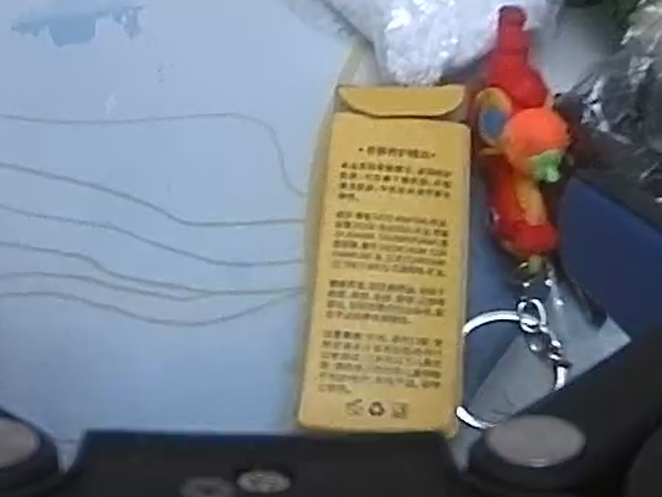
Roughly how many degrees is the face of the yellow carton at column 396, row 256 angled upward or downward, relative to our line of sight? up by 19 degrees
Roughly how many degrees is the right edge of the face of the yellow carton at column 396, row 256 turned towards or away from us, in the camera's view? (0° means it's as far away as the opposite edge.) away by 7 degrees
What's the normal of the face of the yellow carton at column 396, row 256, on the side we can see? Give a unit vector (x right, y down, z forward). (0.05, -0.33, -0.94)
